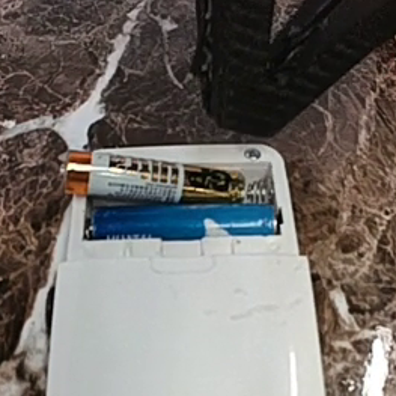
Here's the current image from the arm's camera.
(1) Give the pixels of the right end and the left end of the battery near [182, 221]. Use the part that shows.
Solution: [277, 220] and [87, 225]
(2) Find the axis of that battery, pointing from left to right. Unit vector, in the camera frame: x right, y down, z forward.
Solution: x=1.00, y=-0.02, z=0.00
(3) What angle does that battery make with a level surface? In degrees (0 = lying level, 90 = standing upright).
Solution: 1°
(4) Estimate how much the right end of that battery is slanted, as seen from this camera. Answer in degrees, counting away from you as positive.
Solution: -2
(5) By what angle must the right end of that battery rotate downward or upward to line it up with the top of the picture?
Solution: Turn it downward by 1°
